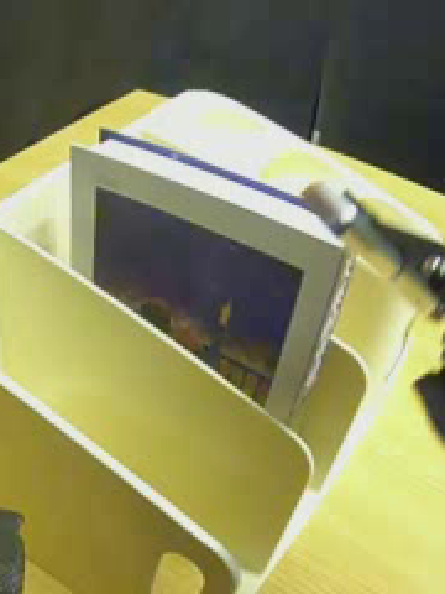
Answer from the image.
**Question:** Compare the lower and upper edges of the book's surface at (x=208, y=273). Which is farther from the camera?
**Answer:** Lower.

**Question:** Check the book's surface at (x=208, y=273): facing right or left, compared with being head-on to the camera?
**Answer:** Left.

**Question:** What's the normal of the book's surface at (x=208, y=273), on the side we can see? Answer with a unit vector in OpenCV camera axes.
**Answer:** [-0.51, 0.44, -0.74]

